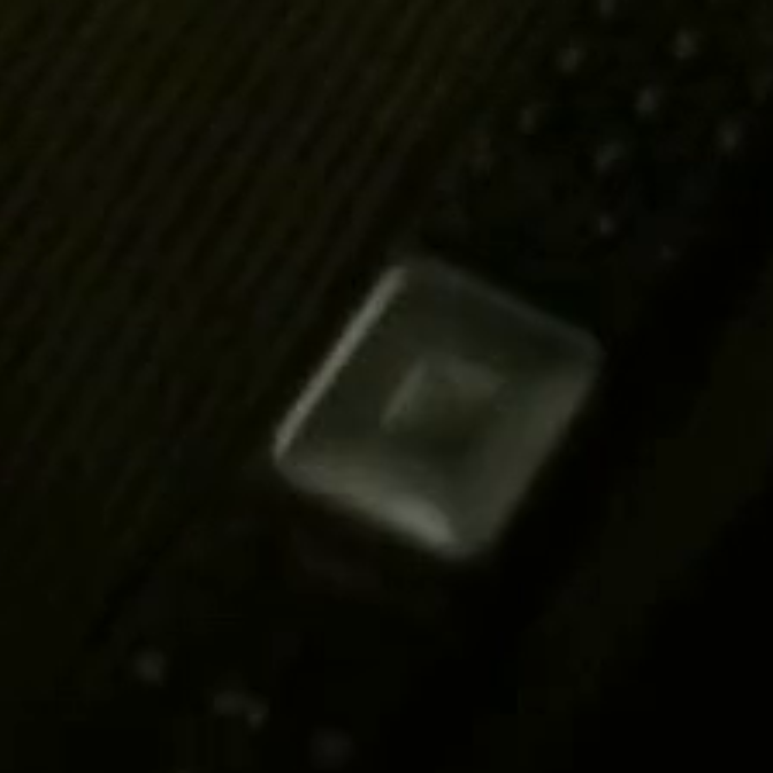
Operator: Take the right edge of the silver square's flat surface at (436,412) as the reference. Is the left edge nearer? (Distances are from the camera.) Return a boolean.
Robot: false
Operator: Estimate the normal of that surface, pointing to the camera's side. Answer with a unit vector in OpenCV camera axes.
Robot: [-0.26, -0.12, -0.96]
